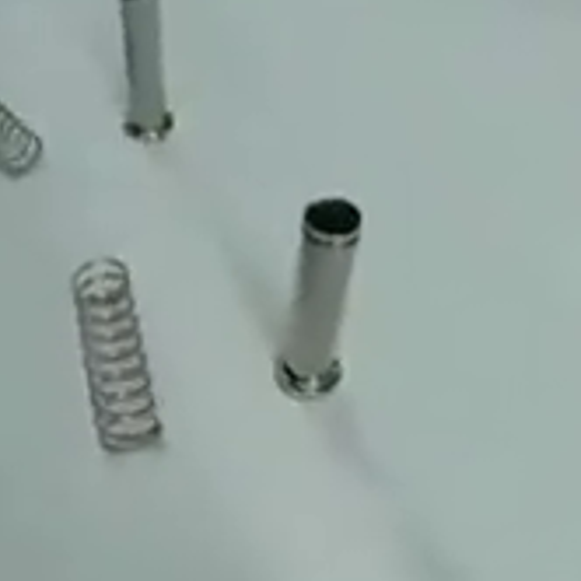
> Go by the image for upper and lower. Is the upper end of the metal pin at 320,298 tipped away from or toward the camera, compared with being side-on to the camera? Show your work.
Ends: upper 335,199; lower 304,398
Axis, lower to upper (right, down, forward): (0.06, -0.62, -0.78)
Result: Toward.
